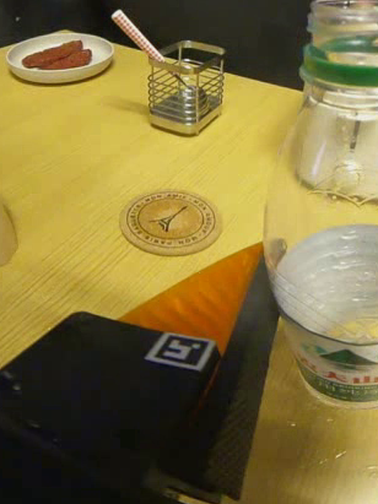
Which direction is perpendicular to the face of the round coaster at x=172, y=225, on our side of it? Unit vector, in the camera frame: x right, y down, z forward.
(-0.02, -0.65, -0.76)
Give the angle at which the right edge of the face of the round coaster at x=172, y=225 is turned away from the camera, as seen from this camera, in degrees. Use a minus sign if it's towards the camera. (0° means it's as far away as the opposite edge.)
-3
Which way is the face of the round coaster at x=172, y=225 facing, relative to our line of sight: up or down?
up
